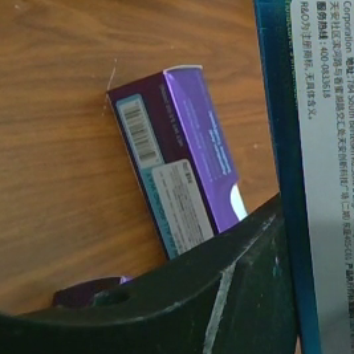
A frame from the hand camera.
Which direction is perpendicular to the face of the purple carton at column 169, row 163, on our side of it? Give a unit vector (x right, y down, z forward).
[-0.61, 0.25, -0.75]
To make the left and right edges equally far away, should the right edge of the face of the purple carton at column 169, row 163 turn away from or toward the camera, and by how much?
turn it 40° away from the camera
